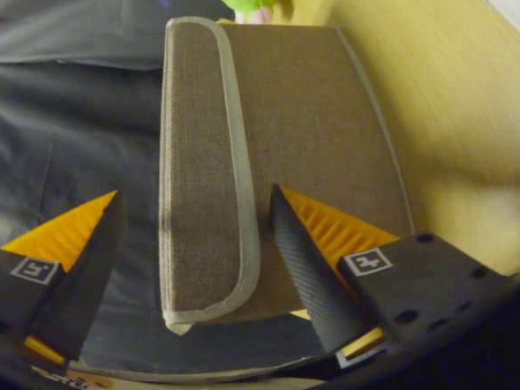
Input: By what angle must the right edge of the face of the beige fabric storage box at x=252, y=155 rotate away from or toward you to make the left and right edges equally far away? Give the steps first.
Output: Normal (right, down, forward): (0.32, -0.22, -0.92)
Result: Turn it 18 degrees toward me.
